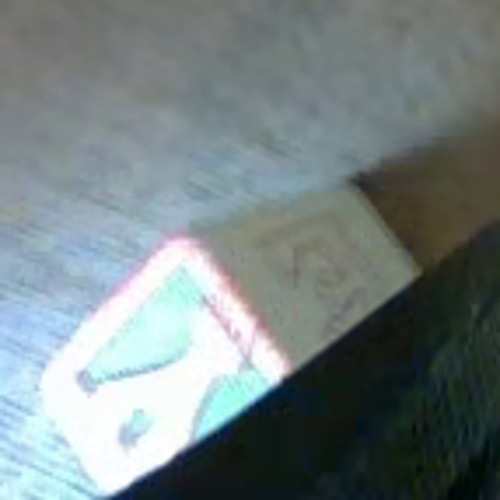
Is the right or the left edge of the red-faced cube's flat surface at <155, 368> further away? the left edge
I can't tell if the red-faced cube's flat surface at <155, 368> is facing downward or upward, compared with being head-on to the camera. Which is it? downward
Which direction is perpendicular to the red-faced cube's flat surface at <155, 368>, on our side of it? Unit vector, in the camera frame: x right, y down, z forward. [-0.65, 0.14, -0.75]
